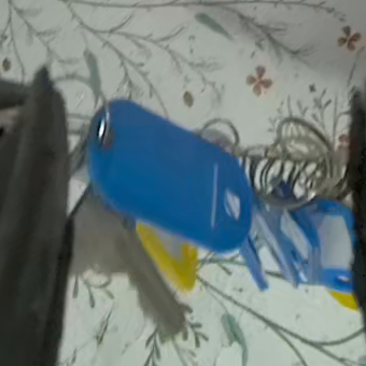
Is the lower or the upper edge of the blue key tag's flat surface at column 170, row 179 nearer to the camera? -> the lower edge
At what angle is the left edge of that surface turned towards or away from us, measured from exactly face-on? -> towards us by 42°
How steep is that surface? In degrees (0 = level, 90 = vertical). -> 63°
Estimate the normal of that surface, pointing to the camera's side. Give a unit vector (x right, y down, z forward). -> [0.67, -0.11, -0.73]
